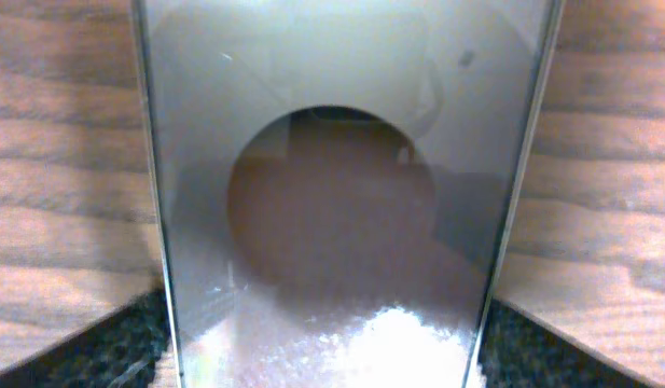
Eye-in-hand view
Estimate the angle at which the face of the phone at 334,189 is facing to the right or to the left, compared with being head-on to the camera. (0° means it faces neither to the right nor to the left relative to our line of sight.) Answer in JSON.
{"direction": "right", "degrees": 2}

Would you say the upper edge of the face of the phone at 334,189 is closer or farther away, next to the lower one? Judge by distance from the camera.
closer

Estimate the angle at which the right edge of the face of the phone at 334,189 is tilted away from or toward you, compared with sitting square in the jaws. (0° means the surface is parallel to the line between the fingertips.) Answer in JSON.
{"direction": "none", "degrees": 0}

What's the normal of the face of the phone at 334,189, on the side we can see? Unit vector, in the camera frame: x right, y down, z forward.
(0.02, 0.34, -0.94)

